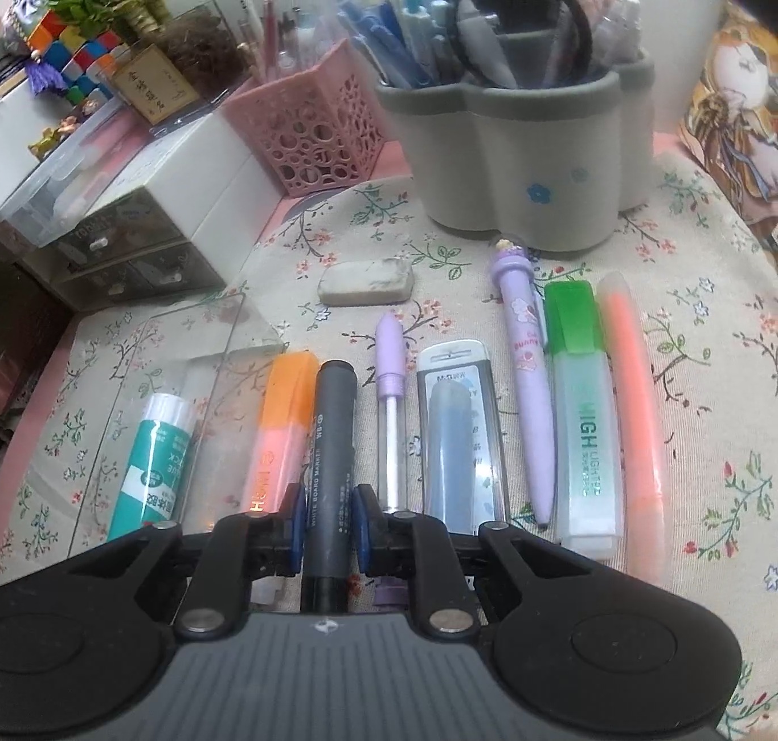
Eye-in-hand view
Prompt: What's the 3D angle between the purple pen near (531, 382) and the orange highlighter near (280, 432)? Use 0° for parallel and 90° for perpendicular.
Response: 8°.

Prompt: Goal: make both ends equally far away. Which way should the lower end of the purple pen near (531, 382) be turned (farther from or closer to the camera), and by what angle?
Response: Turn it farther from the camera by 27°.

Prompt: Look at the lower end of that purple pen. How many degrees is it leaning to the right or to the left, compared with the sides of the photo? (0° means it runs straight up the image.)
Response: Right by 7°.

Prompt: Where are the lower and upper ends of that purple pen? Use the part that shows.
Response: (541, 526) and (505, 240)

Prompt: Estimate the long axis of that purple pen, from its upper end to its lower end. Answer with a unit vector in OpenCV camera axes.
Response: [-0.02, 0.89, -0.45]

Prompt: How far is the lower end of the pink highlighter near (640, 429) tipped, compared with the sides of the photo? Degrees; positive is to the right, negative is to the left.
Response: 7

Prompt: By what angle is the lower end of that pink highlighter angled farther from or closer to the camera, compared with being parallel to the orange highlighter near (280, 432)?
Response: Farther by 1°.

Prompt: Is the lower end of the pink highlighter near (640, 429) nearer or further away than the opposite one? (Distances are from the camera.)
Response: Nearer.

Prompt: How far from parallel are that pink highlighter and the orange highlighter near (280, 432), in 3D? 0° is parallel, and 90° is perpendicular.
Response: 5°.

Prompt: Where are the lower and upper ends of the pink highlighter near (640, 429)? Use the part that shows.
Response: (645, 587) and (607, 275)

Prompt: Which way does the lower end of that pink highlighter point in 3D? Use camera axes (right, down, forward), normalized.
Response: [-0.11, 0.85, -0.51]

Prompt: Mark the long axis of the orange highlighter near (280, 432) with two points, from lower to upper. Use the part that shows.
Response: (264, 516) and (298, 348)

